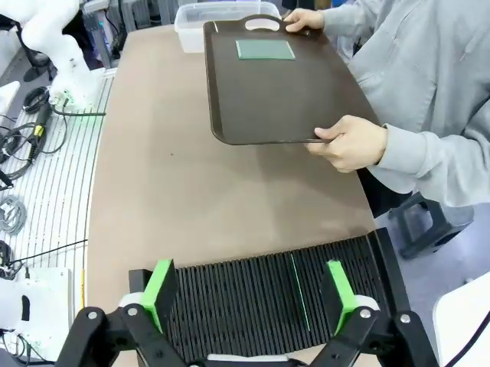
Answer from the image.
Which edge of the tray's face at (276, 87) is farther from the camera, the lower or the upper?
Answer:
upper
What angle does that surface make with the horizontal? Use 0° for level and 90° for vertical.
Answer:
1 deg
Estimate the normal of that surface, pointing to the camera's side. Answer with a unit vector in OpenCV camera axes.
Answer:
(0.04, -0.50, -0.87)
